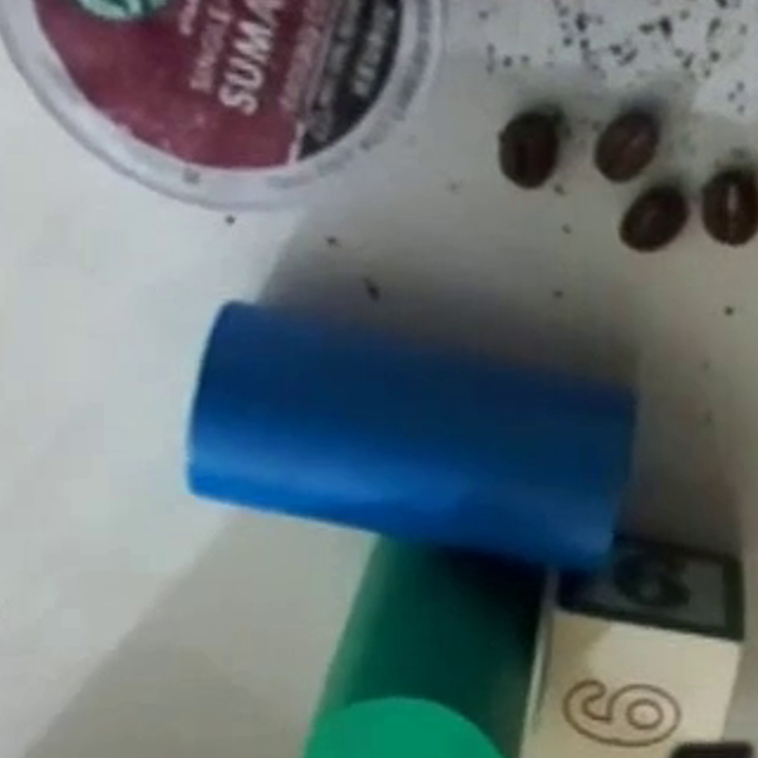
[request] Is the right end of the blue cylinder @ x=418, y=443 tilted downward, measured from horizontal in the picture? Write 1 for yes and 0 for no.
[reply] 1
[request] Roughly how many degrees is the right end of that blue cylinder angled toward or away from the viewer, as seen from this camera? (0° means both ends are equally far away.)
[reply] 1° toward.
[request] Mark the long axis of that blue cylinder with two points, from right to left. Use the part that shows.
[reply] x=625, y=493 and x=197, y=389
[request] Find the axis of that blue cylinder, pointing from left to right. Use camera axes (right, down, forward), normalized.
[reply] [0.97, 0.23, -0.05]
